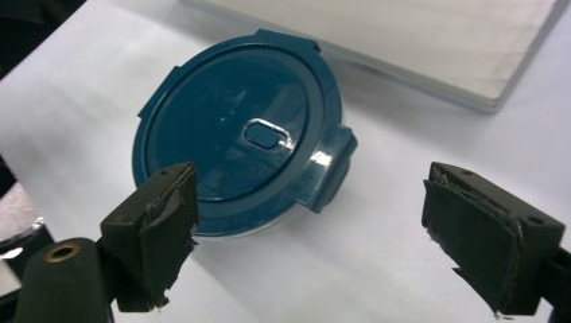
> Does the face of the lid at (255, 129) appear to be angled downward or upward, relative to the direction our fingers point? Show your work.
Normal (right, down, forward): [-0.30, -0.38, -0.88]
Fingers: [-0.01, -0.31, 0.95]
Result: up
